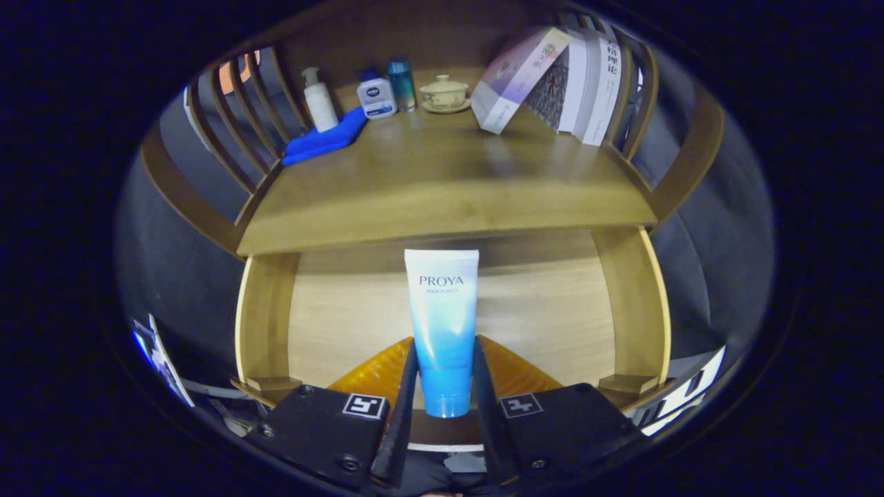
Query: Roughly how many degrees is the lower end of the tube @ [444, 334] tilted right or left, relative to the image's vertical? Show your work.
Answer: Ends: lower [449, 417]; upper [441, 248]
Result: 3° right
